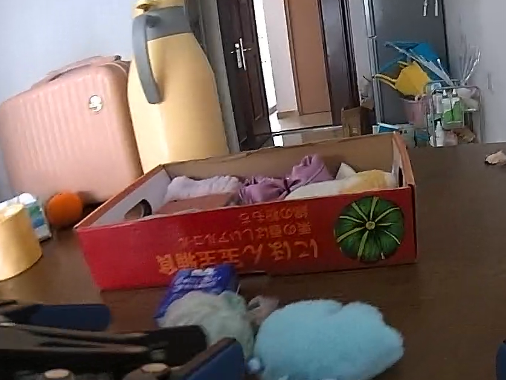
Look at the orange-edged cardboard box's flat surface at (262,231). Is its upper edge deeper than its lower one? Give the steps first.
Normal (right, down, forward): x=-0.22, y=0.37, z=-0.90
Result: Nope
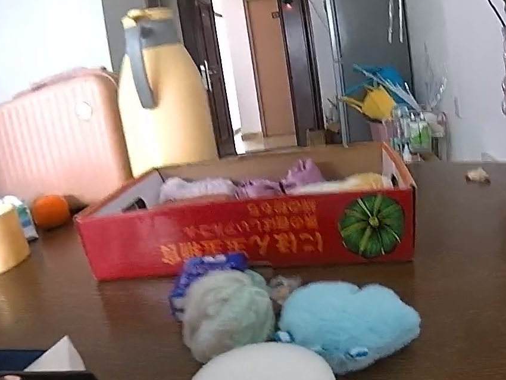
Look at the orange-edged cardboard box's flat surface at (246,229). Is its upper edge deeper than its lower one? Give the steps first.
Normal (right, down, forward): x=-0.15, y=0.33, z=-0.93
Result: Nope
